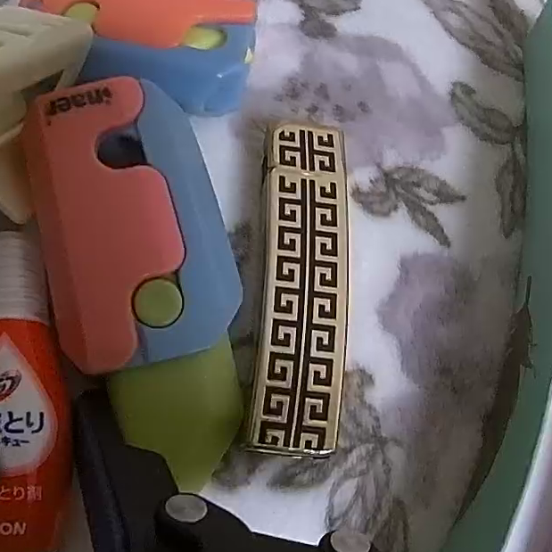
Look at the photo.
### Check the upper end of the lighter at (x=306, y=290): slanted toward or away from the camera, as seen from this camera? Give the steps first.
Ends: upper (x=305, y=123); lower (x=288, y=456)
Axis, lower to upper (right, down, forward): [0.06, -0.93, 0.35]
Result: away

